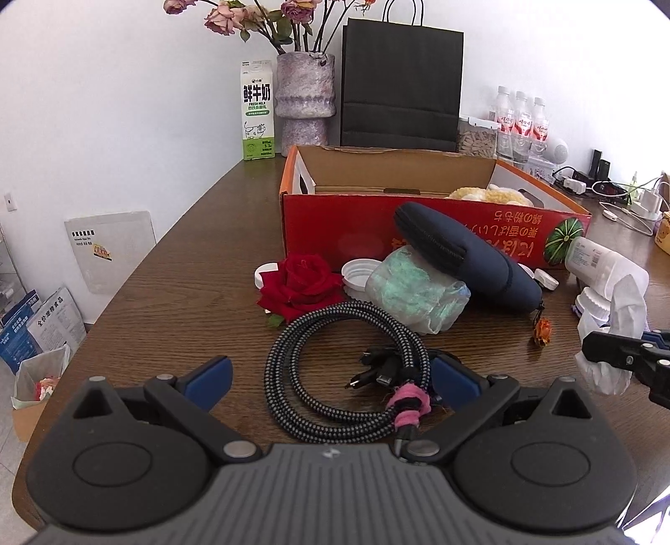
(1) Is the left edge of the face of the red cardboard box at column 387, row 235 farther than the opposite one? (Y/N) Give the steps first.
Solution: Normal (right, down, forward): x=0.07, y=0.59, z=-0.81
Result: N
